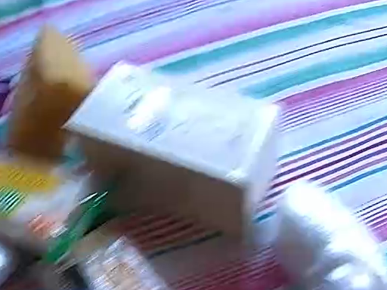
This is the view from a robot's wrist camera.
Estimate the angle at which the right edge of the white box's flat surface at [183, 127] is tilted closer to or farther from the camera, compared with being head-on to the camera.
8° closer

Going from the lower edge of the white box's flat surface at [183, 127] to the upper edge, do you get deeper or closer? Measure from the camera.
Deeper

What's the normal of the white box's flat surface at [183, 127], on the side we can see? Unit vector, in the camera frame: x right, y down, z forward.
x=-0.09, y=-0.62, z=-0.78

